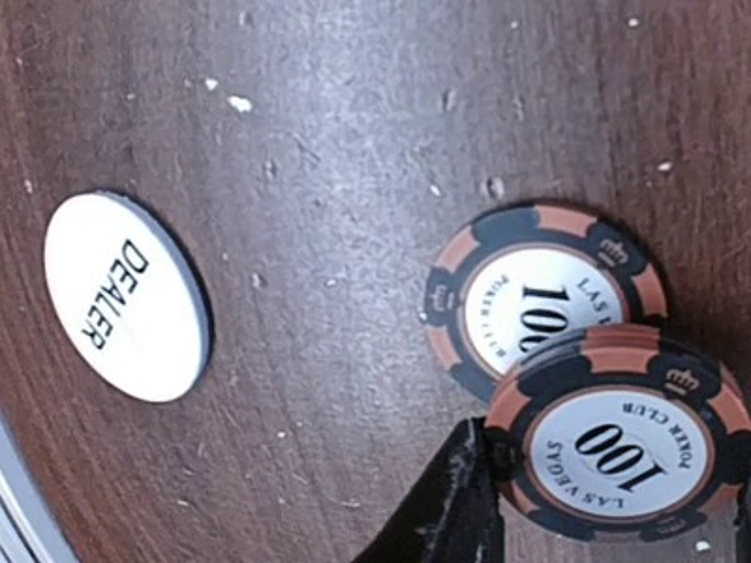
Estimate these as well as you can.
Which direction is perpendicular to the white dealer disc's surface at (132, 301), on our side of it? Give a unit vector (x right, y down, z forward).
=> x=-0.35, y=0.39, z=-0.85
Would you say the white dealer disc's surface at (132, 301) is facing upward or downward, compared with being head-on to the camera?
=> down
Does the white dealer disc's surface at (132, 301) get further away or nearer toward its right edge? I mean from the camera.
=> nearer
